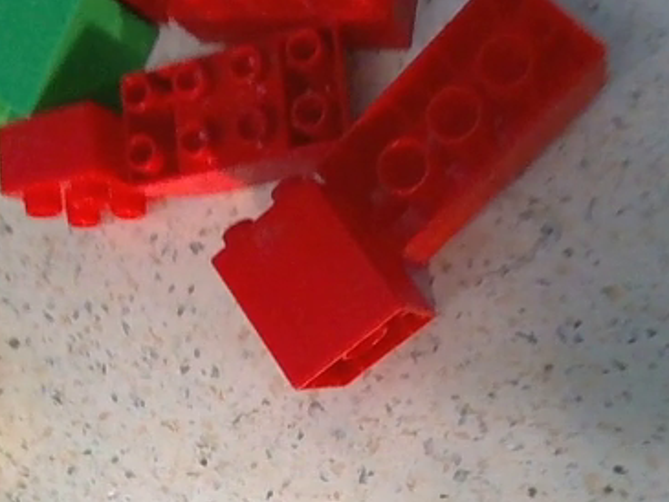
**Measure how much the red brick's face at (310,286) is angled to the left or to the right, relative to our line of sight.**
left by 23°

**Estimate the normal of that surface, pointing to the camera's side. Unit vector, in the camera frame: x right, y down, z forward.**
[-0.36, -0.14, -0.92]

